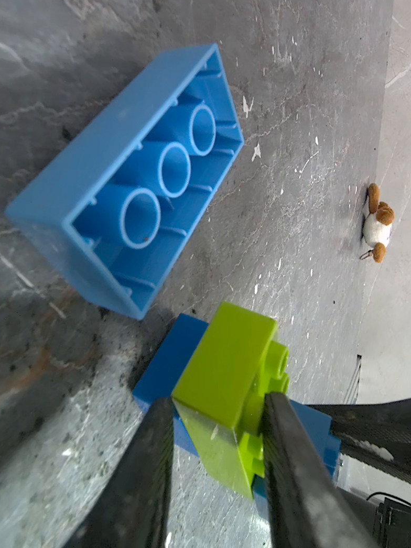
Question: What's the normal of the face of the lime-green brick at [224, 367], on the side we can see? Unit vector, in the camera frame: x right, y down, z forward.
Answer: x=-0.15, y=-0.59, z=-0.79

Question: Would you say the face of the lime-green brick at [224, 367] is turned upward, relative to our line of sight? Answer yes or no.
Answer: yes

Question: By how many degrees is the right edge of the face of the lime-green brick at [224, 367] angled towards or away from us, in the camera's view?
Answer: towards by 7 degrees

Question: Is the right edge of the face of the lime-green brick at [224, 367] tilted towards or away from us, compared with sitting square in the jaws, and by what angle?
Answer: towards by 7 degrees

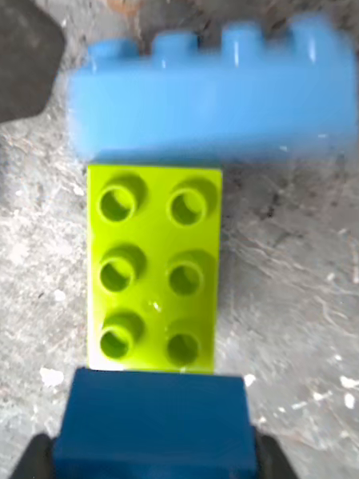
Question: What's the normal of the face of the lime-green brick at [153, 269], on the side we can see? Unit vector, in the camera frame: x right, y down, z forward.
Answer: x=-0.03, y=0.33, z=-0.94

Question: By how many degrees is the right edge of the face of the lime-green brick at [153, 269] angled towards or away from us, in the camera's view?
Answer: towards by 5 degrees

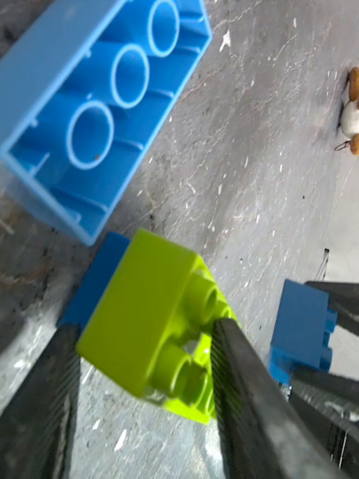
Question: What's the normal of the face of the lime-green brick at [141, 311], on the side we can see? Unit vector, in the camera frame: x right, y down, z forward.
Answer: x=-0.15, y=-0.39, z=-0.91

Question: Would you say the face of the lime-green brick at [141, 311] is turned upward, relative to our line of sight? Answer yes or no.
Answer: yes

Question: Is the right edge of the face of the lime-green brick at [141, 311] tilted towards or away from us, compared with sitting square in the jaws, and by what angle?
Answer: towards by 13 degrees

